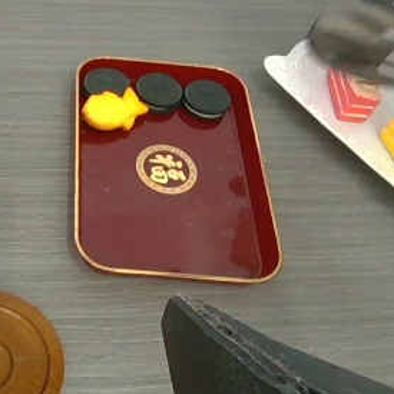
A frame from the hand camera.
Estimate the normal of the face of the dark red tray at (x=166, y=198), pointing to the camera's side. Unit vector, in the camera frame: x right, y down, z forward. (0.31, -0.57, -0.76)
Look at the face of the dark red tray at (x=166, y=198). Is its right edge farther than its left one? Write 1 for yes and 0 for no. 1
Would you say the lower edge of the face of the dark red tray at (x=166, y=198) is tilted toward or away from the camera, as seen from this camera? Toward the camera
